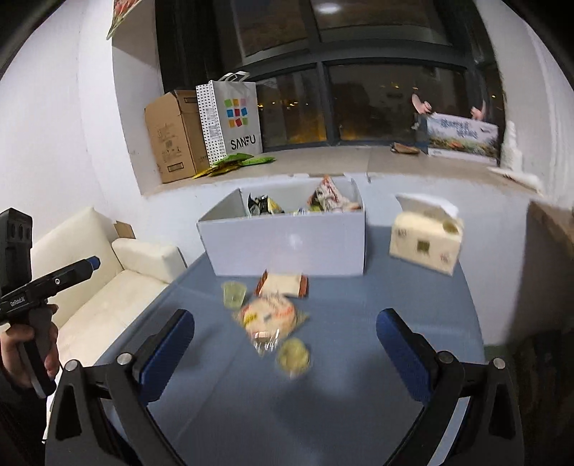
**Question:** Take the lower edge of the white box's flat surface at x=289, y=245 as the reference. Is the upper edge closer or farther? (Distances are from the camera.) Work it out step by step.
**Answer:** Normal (right, down, forward): (-0.18, 0.49, -0.85)
Result: closer

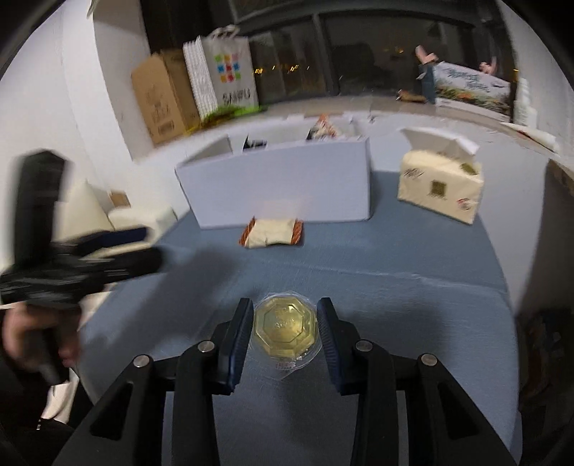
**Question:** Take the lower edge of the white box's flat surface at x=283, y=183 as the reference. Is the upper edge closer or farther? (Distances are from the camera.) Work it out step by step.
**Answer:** Normal (right, down, forward): (-0.19, 0.63, -0.75)
Result: closer

